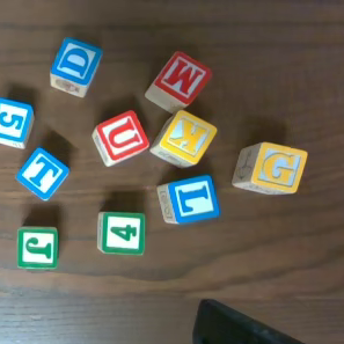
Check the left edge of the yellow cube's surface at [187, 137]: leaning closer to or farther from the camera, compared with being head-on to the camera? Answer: closer to the camera
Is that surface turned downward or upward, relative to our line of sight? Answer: upward
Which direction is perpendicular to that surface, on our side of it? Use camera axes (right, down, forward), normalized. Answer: [0.29, -0.08, -0.95]
